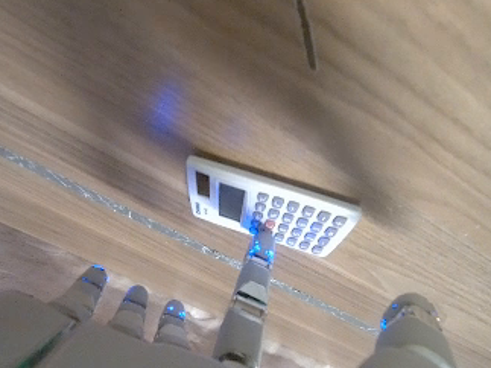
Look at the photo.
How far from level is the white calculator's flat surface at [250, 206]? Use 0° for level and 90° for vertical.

3°

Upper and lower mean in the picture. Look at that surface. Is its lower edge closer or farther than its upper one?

farther

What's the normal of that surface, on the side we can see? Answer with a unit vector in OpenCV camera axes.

(-0.27, 0.79, -0.55)

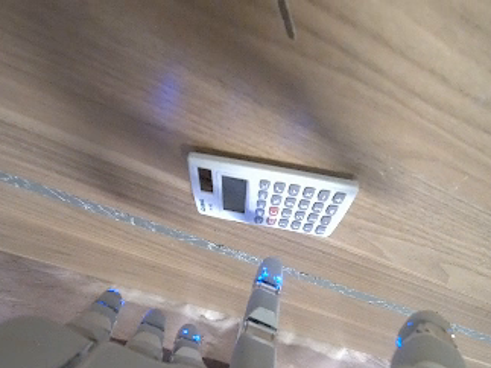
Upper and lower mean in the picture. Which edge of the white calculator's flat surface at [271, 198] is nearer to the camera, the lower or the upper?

upper

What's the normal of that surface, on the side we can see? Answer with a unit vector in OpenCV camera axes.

(-0.17, 0.82, -0.54)

